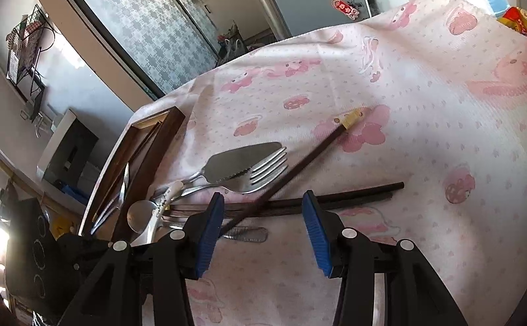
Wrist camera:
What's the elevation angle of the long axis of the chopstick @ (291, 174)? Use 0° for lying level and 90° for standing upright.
0°
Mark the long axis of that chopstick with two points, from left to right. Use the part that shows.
(219, 234) and (359, 109)
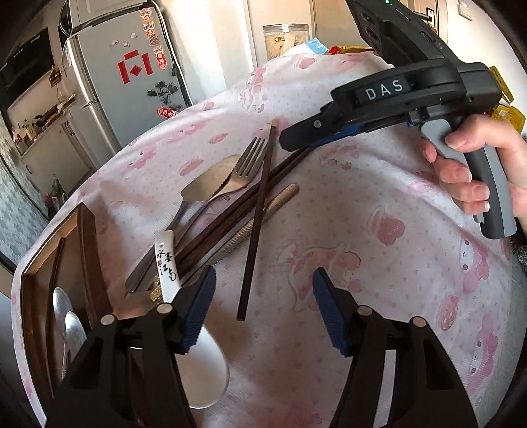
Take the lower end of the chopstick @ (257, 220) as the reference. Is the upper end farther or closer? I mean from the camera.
Farther
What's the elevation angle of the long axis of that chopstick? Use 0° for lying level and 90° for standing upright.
0°
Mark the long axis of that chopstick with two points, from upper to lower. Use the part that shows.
(275, 119) and (241, 320)
